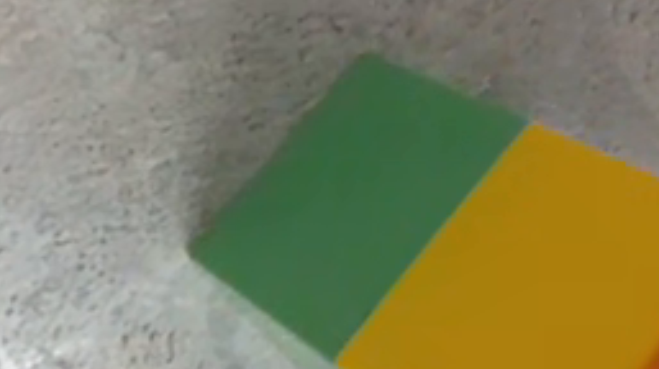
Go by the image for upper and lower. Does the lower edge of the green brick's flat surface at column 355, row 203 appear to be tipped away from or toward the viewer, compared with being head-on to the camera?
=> toward the viewer
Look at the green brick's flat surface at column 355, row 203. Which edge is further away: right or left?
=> the left edge
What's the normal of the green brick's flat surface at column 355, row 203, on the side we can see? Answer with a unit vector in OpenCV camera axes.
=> (-0.58, -0.61, -0.55)
